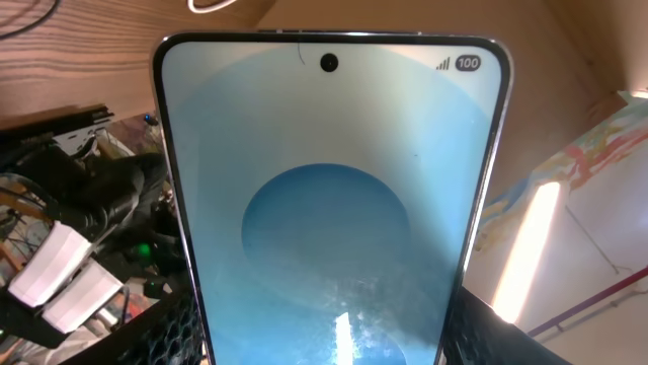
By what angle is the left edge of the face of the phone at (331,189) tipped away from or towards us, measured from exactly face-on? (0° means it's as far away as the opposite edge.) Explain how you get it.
Normal (right, down, forward): x=0.01, y=0.37, z=-0.93
Result: 2° towards.

